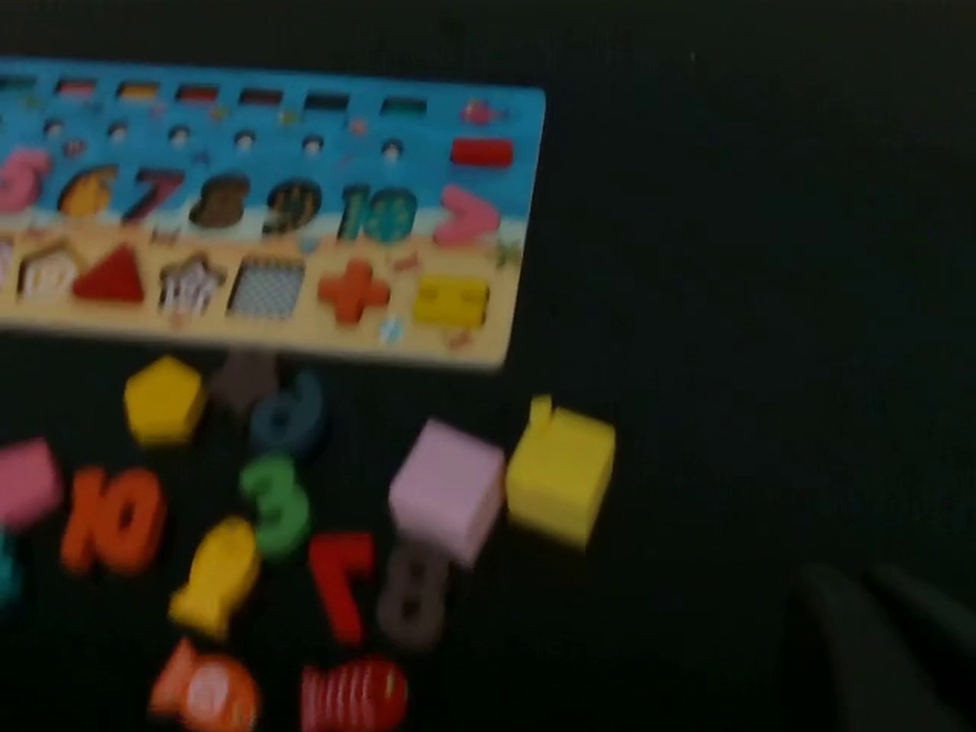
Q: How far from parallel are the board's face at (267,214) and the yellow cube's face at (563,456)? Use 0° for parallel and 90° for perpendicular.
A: 1°
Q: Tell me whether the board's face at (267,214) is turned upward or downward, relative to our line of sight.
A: up
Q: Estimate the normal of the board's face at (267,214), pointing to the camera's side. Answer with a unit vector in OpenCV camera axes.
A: (-0.02, -0.54, -0.84)
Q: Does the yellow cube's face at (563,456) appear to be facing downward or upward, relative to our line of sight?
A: up
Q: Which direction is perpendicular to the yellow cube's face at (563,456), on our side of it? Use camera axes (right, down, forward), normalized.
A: (-0.02, -0.53, -0.85)
